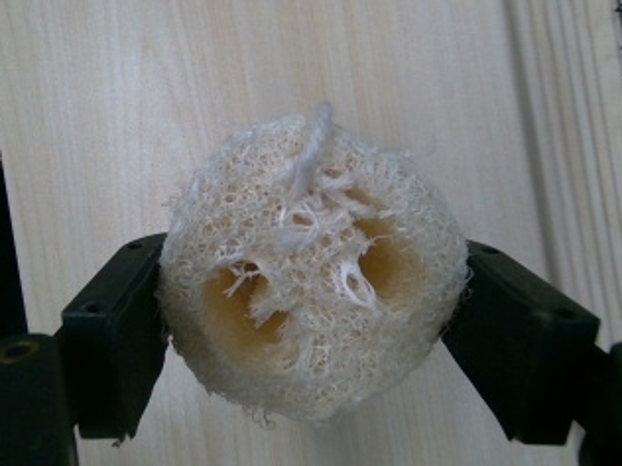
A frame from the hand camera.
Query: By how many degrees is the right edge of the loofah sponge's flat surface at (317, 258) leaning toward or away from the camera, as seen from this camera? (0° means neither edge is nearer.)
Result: 8° away
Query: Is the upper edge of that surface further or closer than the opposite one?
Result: Closer
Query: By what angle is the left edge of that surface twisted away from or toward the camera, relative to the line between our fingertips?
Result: 0°
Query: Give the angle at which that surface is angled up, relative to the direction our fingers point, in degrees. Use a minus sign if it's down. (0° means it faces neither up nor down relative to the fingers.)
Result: 7
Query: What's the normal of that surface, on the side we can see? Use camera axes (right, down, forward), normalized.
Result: x=0.12, y=0.19, z=-0.97
